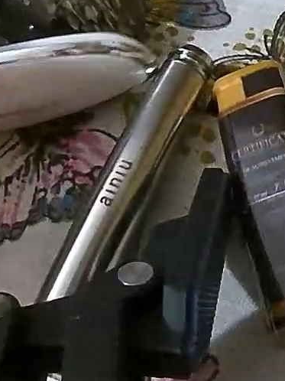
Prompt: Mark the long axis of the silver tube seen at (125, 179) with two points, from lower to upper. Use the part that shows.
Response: (58, 311) and (198, 48)

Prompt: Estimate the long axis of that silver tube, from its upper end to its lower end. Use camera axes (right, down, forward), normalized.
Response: x=-0.44, y=0.84, z=-0.32

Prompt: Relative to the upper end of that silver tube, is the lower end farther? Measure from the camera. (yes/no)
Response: no

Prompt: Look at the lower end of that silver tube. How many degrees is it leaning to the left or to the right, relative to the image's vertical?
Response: 28 deg to the left

